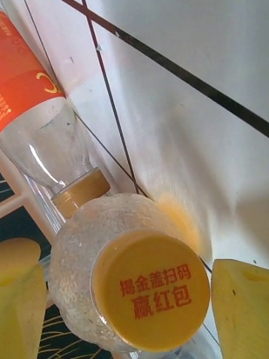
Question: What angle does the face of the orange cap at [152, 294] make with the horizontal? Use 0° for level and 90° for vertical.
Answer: 84°.

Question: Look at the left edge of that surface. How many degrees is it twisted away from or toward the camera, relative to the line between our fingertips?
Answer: 6° toward.

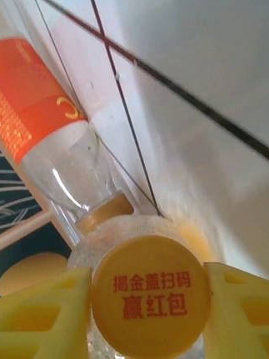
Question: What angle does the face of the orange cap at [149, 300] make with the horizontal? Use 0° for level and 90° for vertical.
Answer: 85°.

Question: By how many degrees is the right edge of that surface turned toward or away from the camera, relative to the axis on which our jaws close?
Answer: 1° toward.

